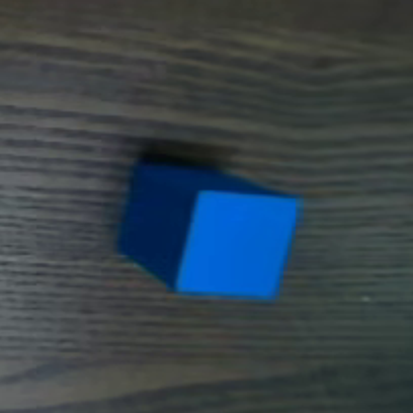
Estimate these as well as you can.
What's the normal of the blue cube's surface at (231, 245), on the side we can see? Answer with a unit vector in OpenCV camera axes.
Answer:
x=0.57, y=0.28, z=-0.77
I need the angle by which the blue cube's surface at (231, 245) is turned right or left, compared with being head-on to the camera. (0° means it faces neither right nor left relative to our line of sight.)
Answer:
38° right
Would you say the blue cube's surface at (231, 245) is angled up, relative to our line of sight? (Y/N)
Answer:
N
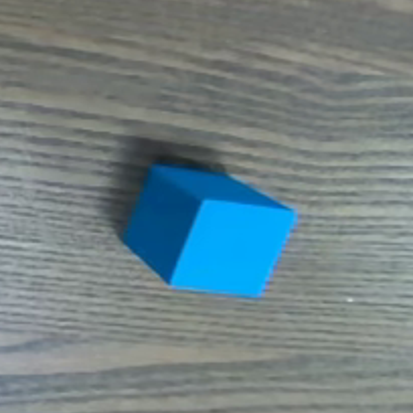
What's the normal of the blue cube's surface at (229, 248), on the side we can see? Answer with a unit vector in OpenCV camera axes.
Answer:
x=0.51, y=0.37, z=-0.78
